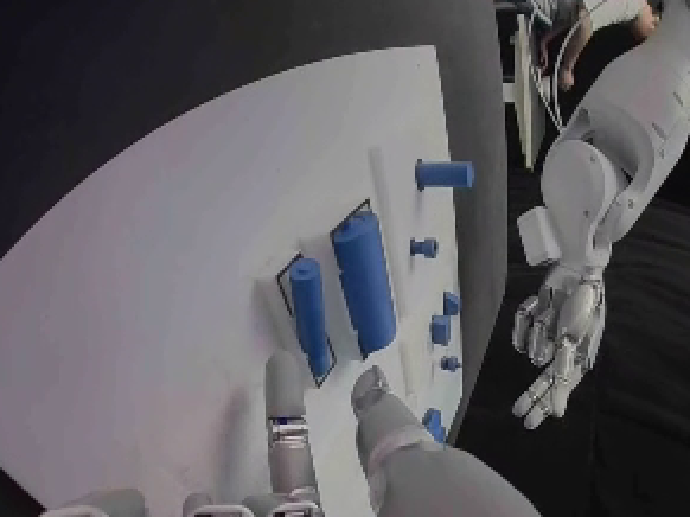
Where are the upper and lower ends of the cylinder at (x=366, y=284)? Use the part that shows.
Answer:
(x=349, y=215) and (x=381, y=352)
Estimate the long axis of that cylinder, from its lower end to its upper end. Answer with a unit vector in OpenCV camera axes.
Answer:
(-0.28, -0.88, -0.37)
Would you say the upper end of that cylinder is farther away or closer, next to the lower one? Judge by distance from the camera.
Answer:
Closer.
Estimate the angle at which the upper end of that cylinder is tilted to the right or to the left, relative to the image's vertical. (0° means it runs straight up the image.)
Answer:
13° left.
